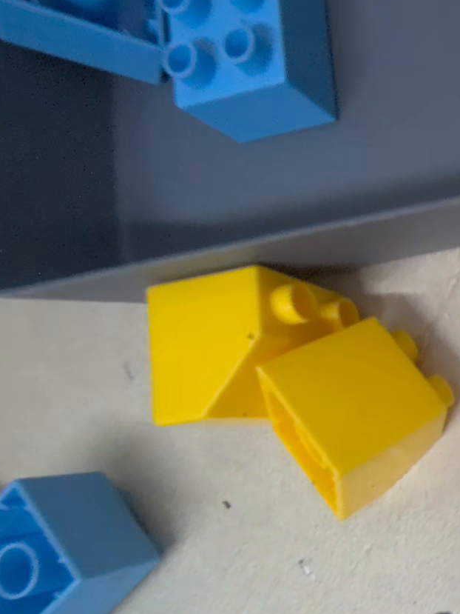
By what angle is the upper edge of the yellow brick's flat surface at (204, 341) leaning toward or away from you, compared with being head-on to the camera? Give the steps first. Normal (right, down, forward): x=-0.70, y=-0.14, z=-0.70
Result: 8 deg away
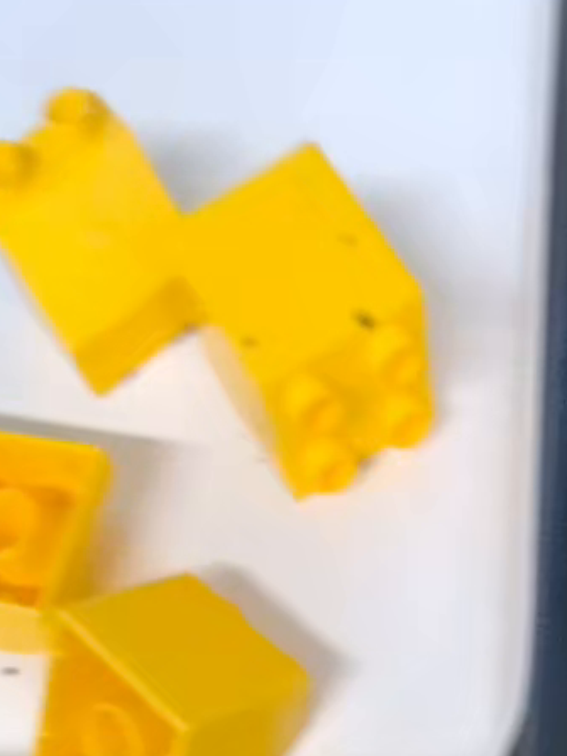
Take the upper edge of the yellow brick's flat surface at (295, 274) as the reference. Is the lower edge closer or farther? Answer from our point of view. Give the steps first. Normal (right, down, forward): x=-0.21, y=-0.60, z=-0.77
Result: Closer
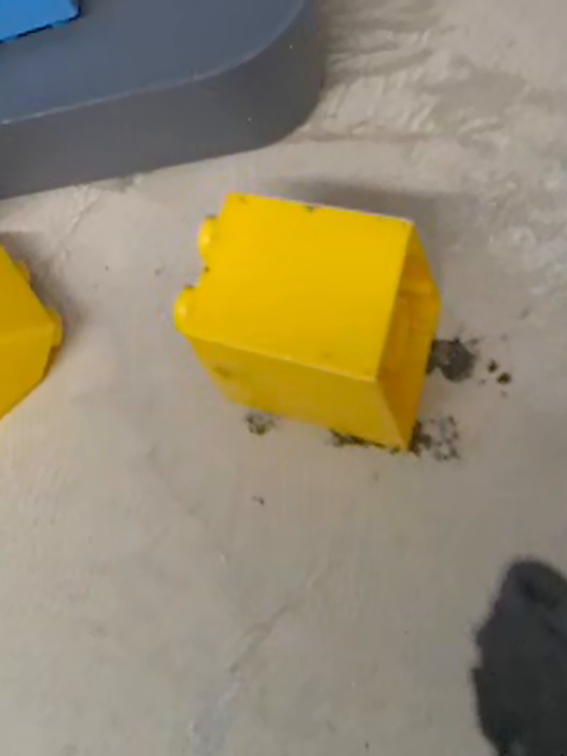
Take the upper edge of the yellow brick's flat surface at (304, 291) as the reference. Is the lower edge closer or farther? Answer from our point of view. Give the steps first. Normal (right, down, forward): x=-0.23, y=-0.37, z=-0.90
Result: Closer
